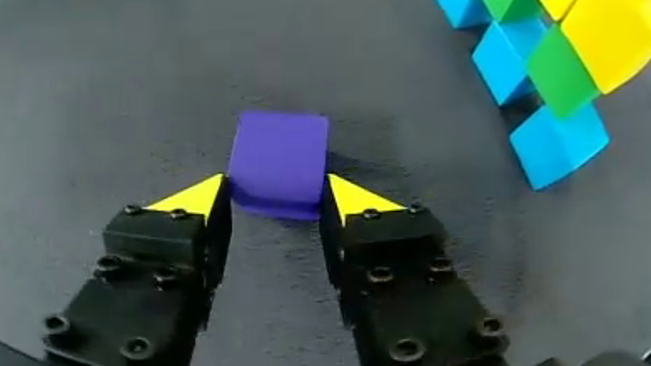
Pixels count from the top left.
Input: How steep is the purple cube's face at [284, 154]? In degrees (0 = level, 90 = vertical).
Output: 2°.
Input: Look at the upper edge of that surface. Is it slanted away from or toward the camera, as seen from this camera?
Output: Away.
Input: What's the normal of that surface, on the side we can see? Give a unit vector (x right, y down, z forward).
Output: (0.06, -0.29, -0.96)
